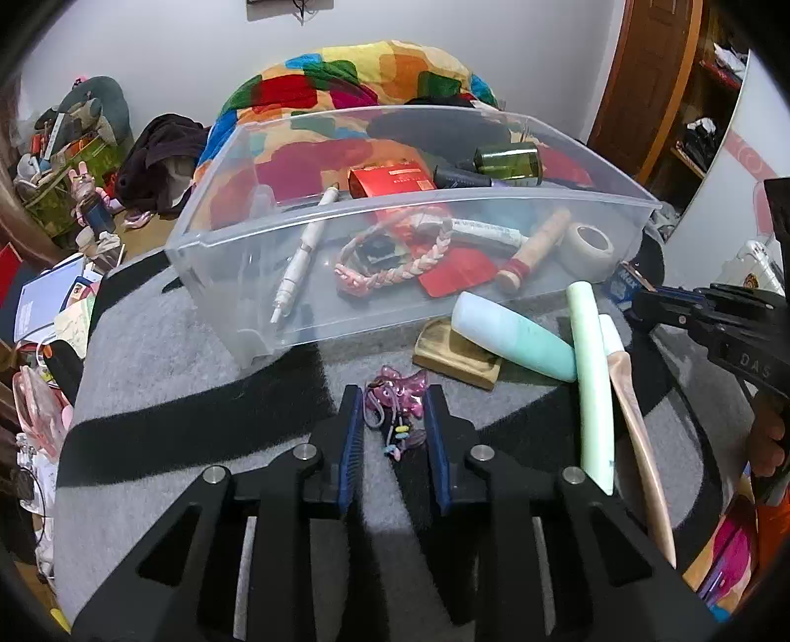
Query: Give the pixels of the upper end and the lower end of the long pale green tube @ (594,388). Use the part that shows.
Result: (576,282) and (595,496)
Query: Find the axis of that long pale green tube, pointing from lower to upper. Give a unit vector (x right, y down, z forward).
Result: [0.16, -0.85, 0.50]
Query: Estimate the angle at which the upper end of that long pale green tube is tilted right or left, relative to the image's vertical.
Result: 5 degrees left
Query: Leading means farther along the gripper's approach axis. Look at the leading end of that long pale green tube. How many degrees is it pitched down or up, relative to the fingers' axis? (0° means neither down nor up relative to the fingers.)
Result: 44 degrees up
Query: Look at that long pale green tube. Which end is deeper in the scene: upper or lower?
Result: upper
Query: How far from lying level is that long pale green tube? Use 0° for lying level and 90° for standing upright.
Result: 7 degrees
